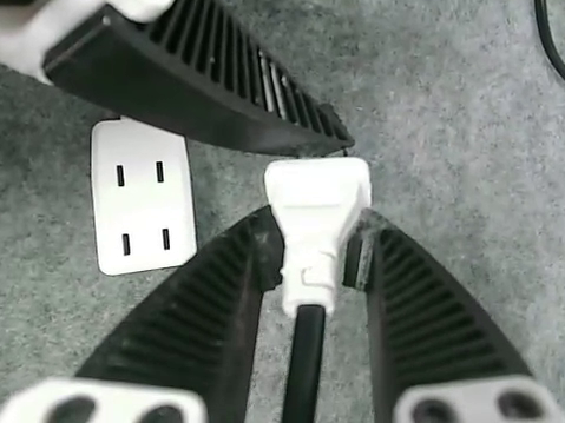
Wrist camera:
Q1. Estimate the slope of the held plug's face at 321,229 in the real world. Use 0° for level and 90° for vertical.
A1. 25 deg

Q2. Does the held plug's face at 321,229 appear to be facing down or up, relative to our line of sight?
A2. up

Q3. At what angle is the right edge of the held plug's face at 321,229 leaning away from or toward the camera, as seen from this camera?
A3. toward by 2 deg

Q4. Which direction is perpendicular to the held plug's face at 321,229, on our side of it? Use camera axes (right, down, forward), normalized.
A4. (-0.11, -0.23, -0.97)

